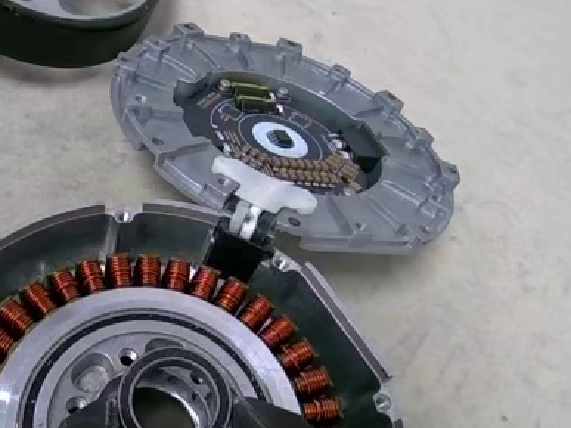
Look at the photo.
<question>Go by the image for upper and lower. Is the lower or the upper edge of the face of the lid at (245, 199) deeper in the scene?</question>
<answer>Upper.</answer>
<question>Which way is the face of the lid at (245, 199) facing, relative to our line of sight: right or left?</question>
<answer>Right.</answer>
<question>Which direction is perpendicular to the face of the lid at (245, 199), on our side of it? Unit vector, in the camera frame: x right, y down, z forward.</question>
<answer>x=0.43, y=-0.74, z=-0.52</answer>
